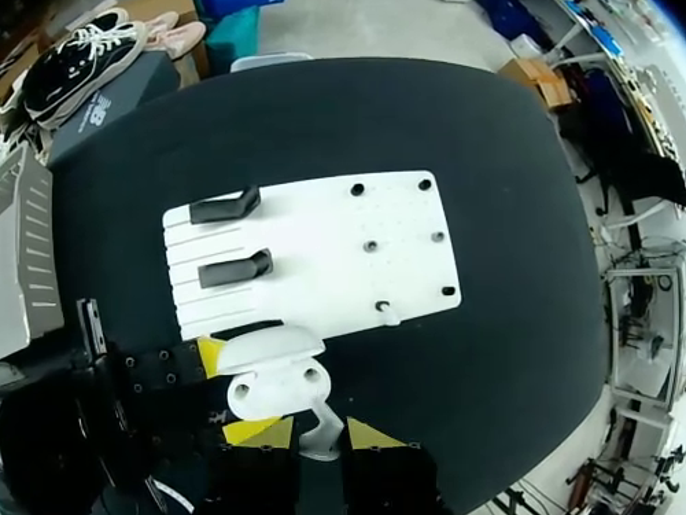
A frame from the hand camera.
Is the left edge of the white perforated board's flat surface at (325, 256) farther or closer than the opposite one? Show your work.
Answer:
Normal (right, down, forward): (0.21, -0.14, -0.97)
Result: closer
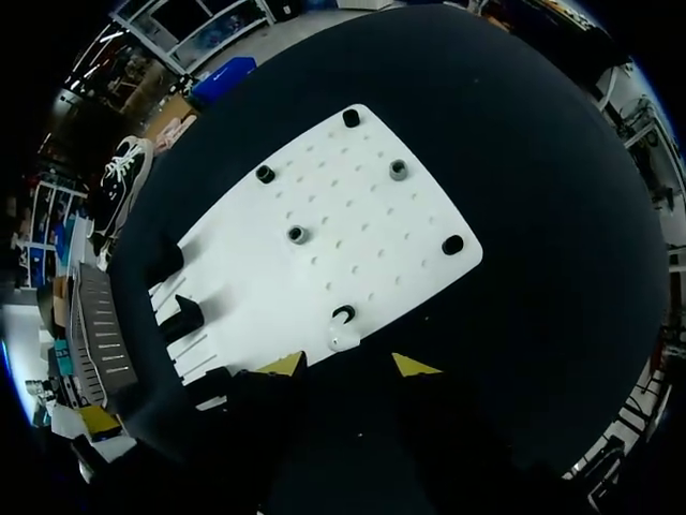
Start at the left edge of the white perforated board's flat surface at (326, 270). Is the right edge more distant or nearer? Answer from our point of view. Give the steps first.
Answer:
Normal (right, down, forward): (-0.21, -0.12, -0.97)
Result: nearer
